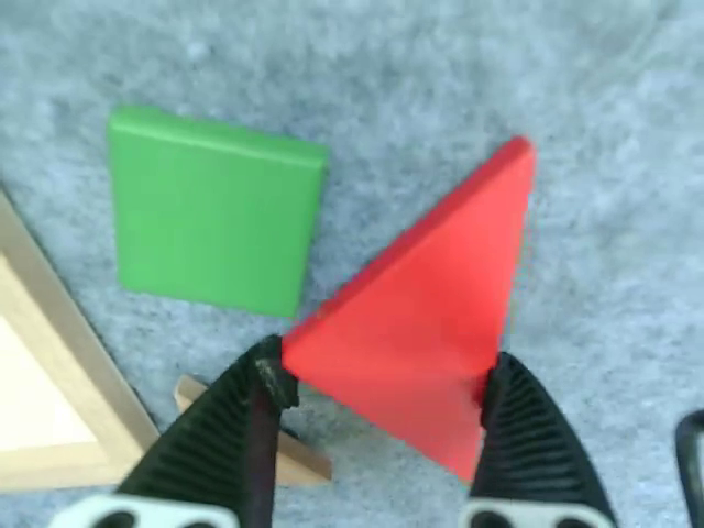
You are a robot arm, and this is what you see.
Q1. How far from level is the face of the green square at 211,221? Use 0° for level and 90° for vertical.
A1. 1°

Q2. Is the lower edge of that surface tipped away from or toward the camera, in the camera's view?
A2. away

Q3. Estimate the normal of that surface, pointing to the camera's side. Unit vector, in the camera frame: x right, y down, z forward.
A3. x=-0.05, y=0.57, z=-0.82

